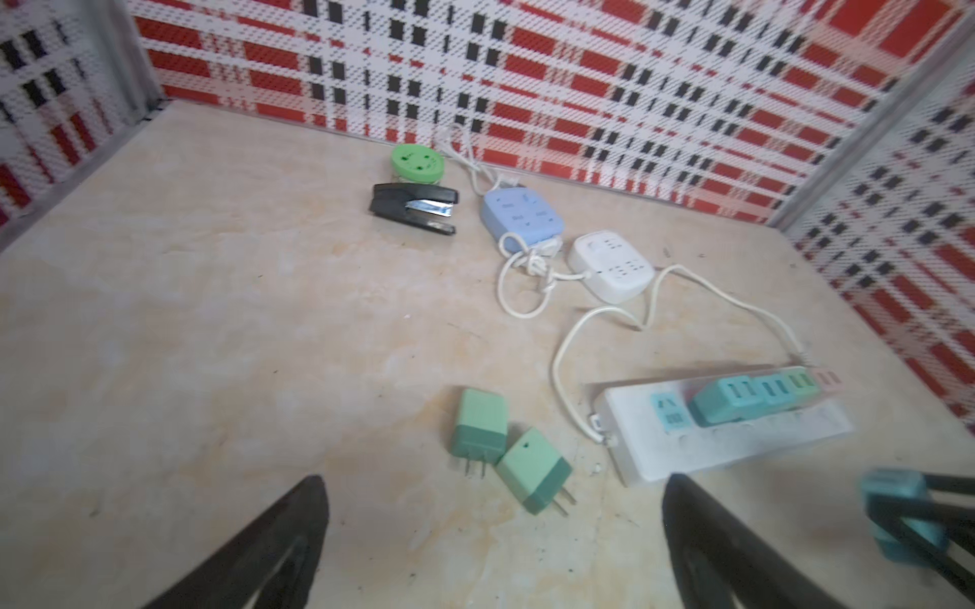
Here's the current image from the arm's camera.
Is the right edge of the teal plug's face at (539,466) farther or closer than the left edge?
Farther
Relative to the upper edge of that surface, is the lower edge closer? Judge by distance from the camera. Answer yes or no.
Yes
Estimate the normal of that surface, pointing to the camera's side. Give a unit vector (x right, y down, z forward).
x=0.22, y=-0.65, z=-0.73
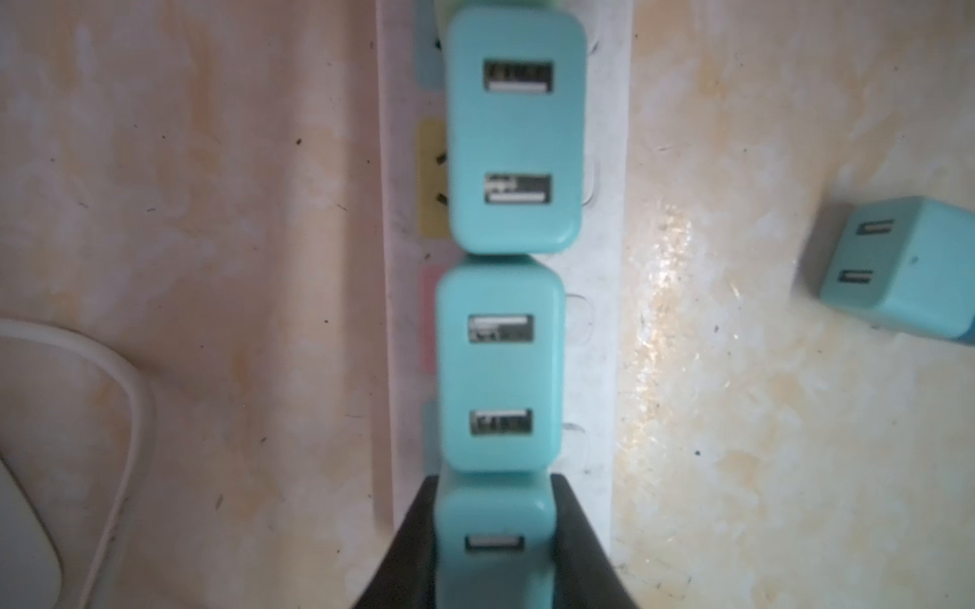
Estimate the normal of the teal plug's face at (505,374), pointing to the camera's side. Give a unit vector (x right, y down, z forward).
x=0.01, y=0.18, z=-0.98
